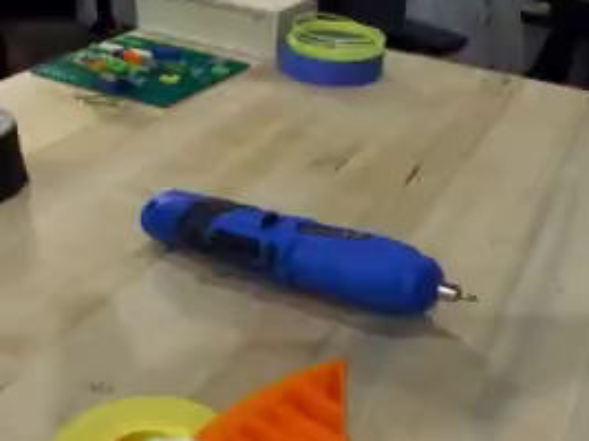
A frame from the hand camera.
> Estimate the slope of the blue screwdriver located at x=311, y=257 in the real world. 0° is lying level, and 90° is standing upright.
1 deg
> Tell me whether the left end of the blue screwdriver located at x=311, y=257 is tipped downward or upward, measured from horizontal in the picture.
Up
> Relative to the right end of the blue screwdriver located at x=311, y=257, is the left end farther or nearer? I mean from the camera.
Farther
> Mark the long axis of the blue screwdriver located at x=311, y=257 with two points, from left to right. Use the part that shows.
x=143, y=209 and x=473, y=303
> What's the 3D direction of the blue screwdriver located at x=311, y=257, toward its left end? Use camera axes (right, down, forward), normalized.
(-0.89, -0.24, 0.39)
